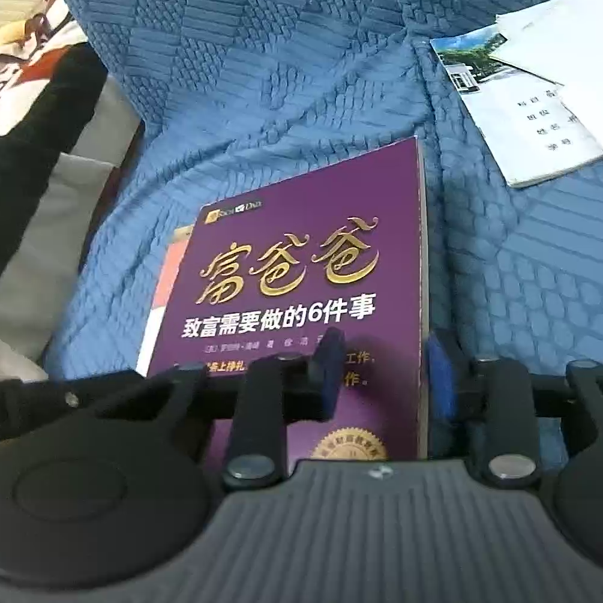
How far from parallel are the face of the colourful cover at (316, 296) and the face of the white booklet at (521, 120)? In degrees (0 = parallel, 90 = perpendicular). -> 3°.
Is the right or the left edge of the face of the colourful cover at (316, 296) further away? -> Left.
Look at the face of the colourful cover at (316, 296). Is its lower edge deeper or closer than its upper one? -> Closer.
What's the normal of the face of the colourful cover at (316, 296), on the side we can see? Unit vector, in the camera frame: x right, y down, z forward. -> [-0.52, -0.50, -0.69]
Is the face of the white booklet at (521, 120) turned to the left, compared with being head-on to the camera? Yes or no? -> Yes.
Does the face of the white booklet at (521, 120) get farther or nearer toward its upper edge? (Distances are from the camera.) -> Farther.
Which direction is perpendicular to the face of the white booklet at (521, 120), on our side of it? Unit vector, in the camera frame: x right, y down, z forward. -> [-0.48, -0.49, -0.73]
